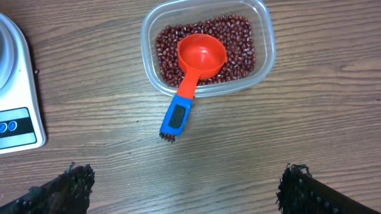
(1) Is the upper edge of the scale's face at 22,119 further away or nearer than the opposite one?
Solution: nearer
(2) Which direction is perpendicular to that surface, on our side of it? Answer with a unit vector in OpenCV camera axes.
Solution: [0.05, 0.11, -0.99]
